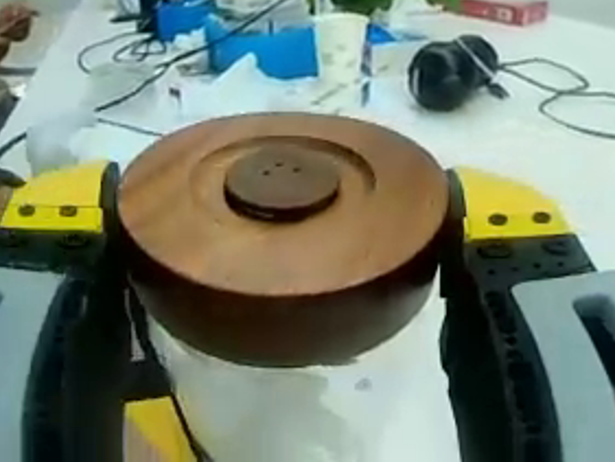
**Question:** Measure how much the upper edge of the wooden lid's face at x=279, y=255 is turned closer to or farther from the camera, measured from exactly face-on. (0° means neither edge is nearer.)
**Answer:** farther by 42°

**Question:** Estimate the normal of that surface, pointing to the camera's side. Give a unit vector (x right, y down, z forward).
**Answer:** x=0.01, y=-0.70, z=-0.71

